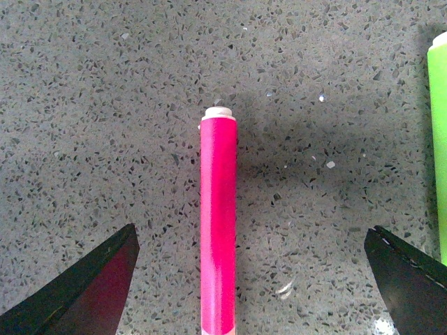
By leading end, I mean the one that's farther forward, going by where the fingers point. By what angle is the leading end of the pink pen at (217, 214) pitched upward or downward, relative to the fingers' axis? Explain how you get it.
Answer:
Ends: upper (218, 107); lower (217, 334)
Axis, lower to upper (right, down, forward): x=0.00, y=-1.00, z=0.04
Fingers: x=0.01, y=-0.49, z=0.87
Result: 58 deg up
